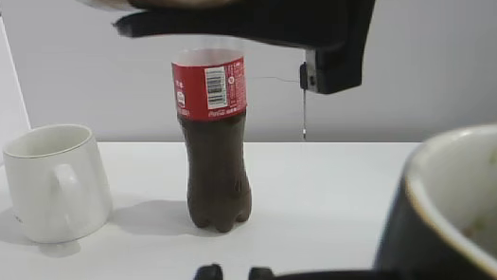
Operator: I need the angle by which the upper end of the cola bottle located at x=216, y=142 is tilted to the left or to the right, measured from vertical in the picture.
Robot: 3° left
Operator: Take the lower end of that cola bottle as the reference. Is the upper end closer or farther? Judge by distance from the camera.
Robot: closer
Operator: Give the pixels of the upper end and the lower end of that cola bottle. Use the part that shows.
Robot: x=211, y=49 and x=221, y=232
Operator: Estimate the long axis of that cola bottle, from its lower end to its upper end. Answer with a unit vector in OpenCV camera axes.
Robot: (-0.02, -0.92, -0.38)
